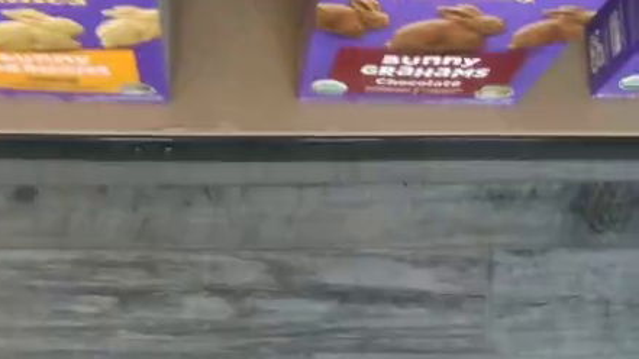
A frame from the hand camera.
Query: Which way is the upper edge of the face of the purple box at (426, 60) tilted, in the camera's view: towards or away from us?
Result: Towards
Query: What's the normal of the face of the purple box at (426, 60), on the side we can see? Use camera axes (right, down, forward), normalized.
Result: (-0.01, 0.96, -0.30)
